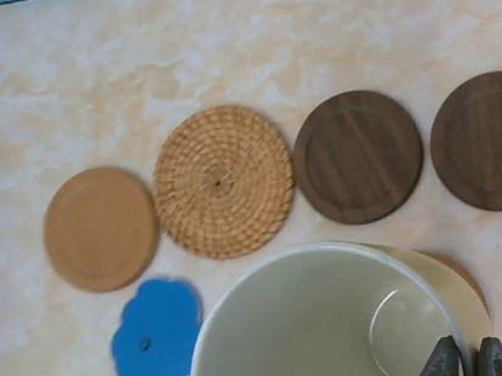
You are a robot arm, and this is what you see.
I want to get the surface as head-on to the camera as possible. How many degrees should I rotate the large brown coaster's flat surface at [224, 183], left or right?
turn it right by 35°
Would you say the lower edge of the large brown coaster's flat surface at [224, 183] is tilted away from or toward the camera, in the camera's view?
toward the camera
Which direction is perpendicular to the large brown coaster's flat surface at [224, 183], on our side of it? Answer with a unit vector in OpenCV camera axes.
(-0.53, -0.17, -0.83)
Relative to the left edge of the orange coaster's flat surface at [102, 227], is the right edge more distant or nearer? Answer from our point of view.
nearer
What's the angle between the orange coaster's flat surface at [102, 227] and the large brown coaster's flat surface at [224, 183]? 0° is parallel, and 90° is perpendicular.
1°
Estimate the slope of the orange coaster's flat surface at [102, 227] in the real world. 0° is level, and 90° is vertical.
1°
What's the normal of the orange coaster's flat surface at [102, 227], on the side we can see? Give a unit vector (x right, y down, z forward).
(-0.54, -0.16, -0.83)
